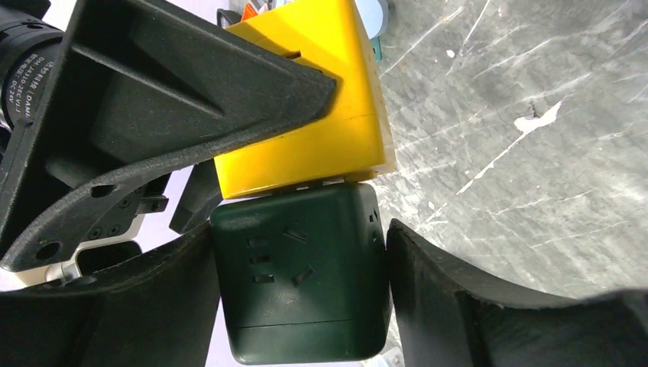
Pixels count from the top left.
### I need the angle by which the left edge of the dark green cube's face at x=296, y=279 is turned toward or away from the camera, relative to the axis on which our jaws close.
Away from the camera by 15 deg.

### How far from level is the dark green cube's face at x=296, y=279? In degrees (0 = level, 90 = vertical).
52 deg.

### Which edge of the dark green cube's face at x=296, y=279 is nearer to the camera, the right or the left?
The right edge.

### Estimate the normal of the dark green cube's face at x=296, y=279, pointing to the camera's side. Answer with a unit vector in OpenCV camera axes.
x=-0.25, y=0.01, z=-0.97

